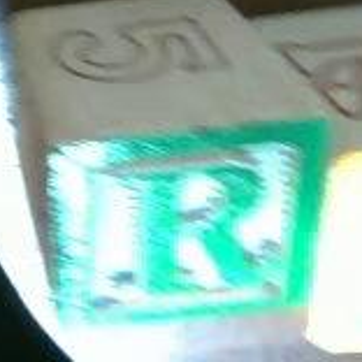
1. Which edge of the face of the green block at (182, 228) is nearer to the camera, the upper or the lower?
upper
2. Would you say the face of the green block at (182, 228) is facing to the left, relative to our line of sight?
no
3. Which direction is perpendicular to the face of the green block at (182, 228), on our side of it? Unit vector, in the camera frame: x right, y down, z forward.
[0.30, 0.60, -0.74]
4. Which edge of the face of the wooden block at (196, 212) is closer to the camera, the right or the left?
left
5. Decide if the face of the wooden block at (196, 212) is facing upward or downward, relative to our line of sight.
down
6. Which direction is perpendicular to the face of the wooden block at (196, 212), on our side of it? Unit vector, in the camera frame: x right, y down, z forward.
[0.30, 0.60, -0.74]
